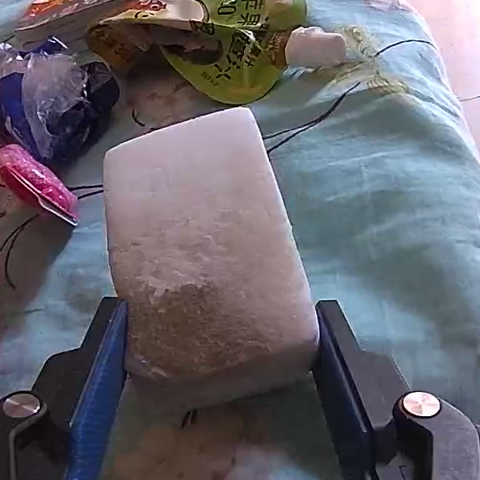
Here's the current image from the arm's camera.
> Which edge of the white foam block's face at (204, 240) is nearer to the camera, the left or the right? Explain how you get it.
Normal (right, down, forward): x=-0.20, y=-0.52, z=-0.83
Result: Right.
